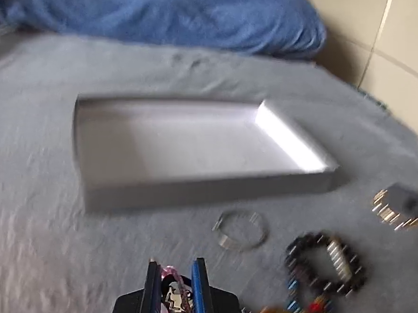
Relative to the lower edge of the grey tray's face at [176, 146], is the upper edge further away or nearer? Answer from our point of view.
Further away
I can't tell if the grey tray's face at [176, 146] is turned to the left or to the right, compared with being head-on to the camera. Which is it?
Right
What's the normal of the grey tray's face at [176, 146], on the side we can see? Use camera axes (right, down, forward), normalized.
(0.22, -0.82, -0.53)
